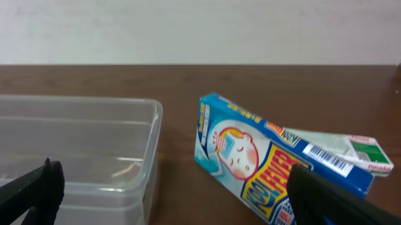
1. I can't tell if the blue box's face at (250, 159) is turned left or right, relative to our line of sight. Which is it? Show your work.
Normal (right, down, forward): (-0.72, 0.28, -0.63)
Result: left
